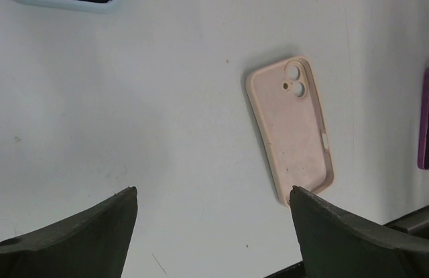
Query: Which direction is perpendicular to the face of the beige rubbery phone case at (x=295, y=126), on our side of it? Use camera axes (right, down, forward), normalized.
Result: (0.37, 0.07, -0.93)
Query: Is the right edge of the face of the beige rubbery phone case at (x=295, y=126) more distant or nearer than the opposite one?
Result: more distant
